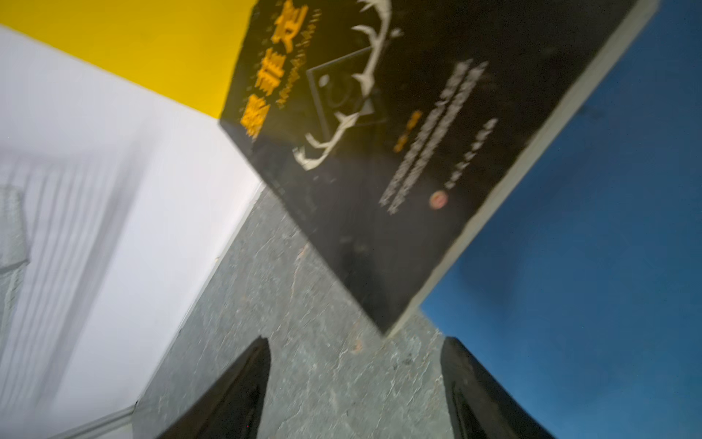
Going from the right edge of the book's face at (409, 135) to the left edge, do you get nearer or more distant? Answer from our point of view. more distant
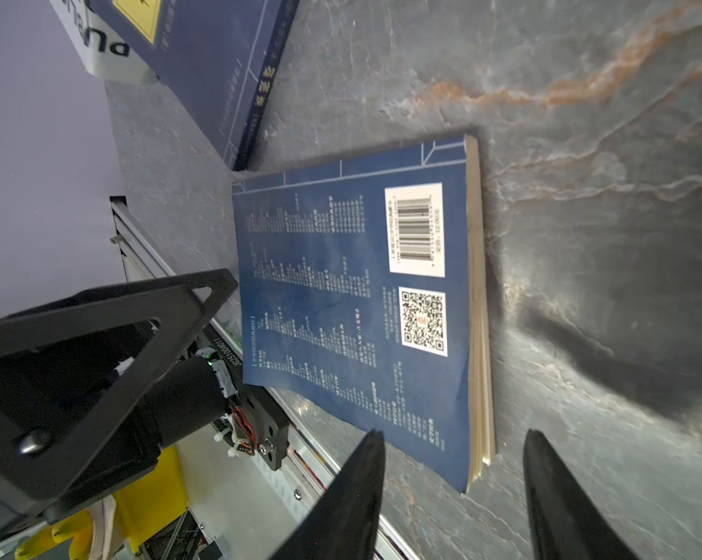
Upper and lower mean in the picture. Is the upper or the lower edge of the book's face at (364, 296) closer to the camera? the upper edge
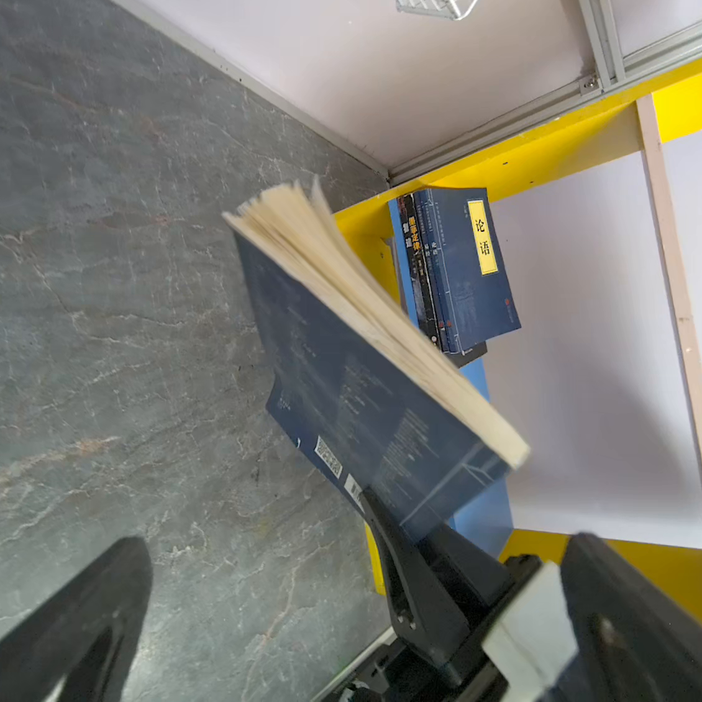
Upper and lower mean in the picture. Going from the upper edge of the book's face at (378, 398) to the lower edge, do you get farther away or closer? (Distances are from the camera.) farther away
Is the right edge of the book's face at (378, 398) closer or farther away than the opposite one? closer
